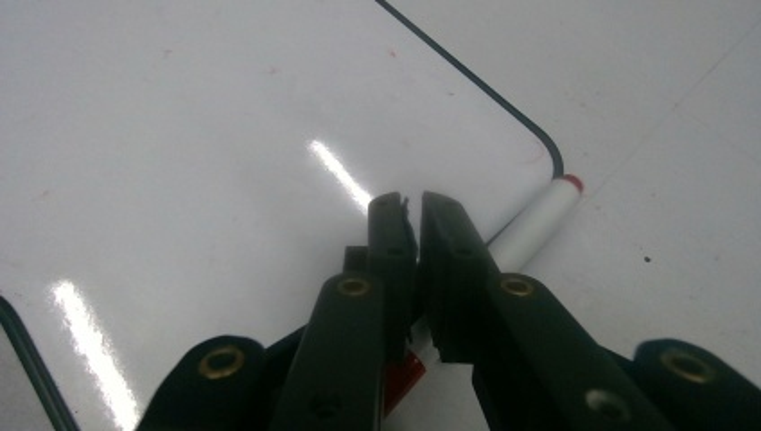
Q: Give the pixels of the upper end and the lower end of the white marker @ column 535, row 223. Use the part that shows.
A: column 576, row 178 and column 497, row 266
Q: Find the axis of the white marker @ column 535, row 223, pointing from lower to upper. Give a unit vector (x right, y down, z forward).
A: x=0.70, y=-0.61, z=0.37
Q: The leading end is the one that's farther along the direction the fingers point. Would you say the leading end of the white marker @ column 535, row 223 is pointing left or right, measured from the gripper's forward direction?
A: Right
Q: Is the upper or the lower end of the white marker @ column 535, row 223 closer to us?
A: Lower
